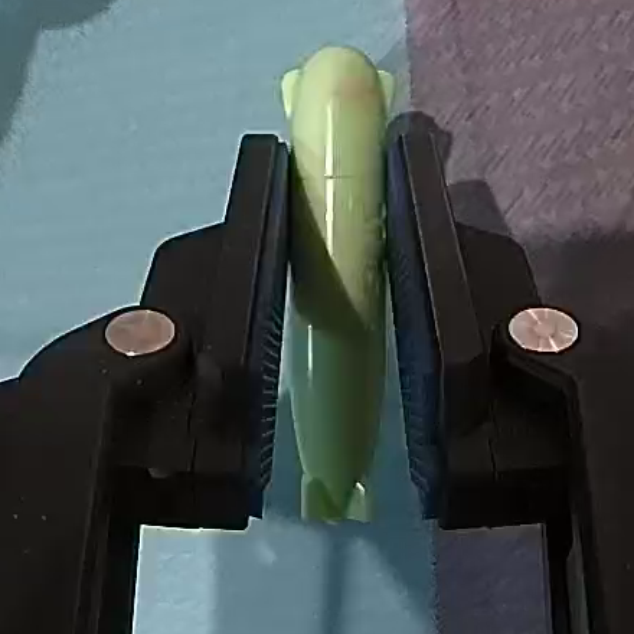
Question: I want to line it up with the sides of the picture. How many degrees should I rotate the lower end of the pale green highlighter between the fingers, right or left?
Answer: Turn it 1° right.

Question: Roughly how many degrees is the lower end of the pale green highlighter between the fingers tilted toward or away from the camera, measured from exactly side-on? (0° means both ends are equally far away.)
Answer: 8° away from the camera.

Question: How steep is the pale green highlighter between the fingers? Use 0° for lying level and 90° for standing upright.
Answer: 14°.

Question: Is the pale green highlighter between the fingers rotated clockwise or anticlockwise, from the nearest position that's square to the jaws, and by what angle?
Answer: 1° clockwise.

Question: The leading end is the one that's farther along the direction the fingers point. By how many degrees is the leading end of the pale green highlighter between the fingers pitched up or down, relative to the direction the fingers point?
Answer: 59° up.

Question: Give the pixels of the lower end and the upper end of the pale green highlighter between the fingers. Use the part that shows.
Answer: (334,521) and (340,48)

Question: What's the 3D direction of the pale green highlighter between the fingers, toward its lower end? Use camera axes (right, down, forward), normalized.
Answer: (-0.01, 0.99, 0.16)

